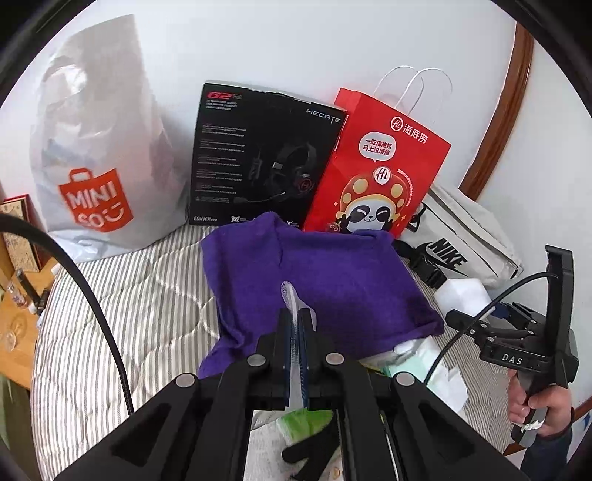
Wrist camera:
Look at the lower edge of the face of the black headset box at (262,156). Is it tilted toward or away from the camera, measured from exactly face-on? away
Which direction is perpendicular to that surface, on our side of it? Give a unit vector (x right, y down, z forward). (0.24, 0.66, -0.71)
